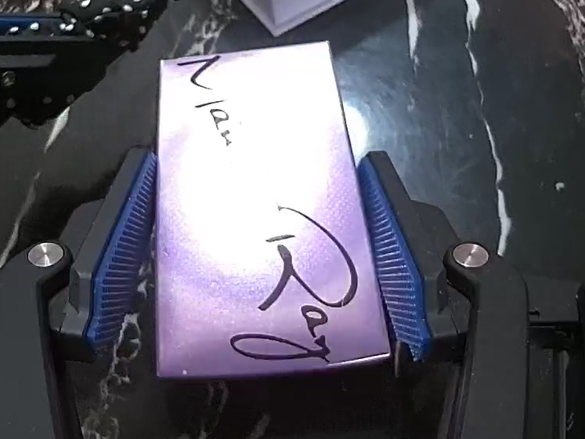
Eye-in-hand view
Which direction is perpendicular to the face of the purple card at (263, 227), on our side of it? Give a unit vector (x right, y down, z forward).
(-0.01, -0.33, -0.94)
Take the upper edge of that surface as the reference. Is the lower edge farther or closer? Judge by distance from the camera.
Closer.
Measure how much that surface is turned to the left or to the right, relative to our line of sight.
Left by 4 degrees.
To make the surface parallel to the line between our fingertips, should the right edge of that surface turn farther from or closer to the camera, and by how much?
Turn it farther from the camera by 4 degrees.
